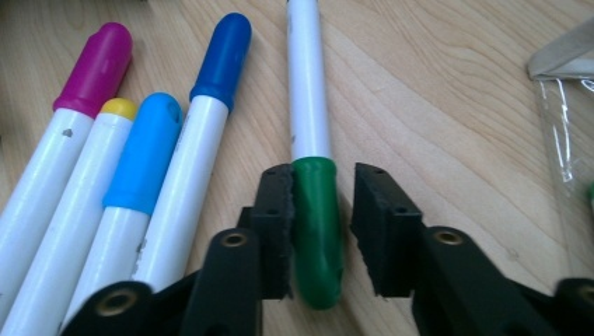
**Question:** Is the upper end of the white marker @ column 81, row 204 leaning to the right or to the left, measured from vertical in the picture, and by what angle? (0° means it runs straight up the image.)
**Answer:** to the right by 21 degrees

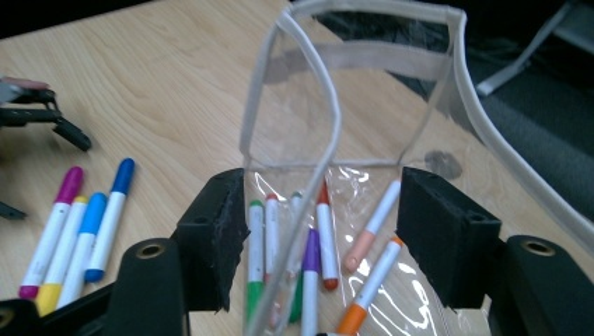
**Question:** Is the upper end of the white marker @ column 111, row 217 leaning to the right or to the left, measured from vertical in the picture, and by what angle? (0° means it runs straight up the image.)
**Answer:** to the right by 16 degrees

